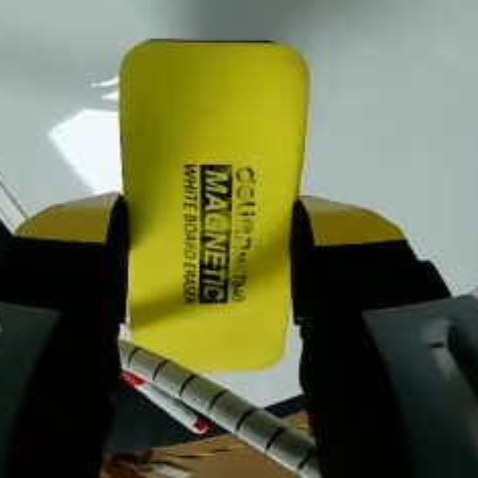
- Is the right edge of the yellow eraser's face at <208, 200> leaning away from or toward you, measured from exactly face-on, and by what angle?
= away from me by 1°
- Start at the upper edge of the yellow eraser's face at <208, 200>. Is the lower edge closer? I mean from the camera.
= no
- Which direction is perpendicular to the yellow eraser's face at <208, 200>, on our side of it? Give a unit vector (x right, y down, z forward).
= x=0.08, y=0.43, z=-0.90
